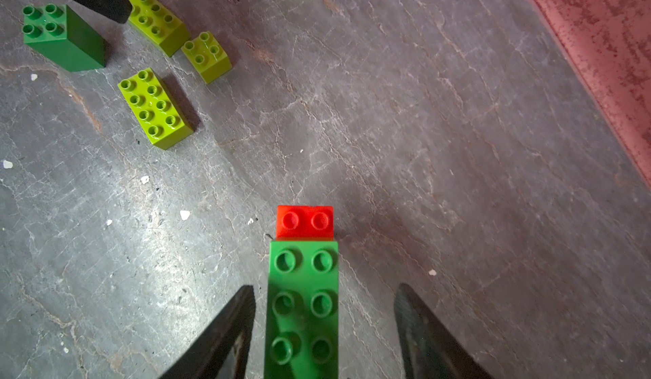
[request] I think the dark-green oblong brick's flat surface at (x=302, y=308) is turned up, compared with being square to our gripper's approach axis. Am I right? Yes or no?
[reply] yes
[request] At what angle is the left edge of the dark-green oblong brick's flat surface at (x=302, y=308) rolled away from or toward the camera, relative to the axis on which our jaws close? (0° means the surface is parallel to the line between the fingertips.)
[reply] 4 degrees toward the camera
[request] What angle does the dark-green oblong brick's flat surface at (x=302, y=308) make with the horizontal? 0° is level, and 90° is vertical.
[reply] 5 degrees
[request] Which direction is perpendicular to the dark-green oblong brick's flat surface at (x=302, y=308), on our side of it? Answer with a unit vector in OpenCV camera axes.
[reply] [0.08, -0.19, -0.98]
